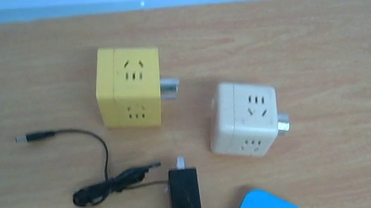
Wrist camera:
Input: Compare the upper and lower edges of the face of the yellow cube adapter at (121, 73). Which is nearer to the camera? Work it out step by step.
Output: Normal (right, down, forward): x=0.06, y=-0.53, z=-0.85
Result: lower
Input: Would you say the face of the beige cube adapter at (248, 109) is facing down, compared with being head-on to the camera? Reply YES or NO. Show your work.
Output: Normal (right, down, forward): x=0.06, y=-0.53, z=-0.85
Result: NO
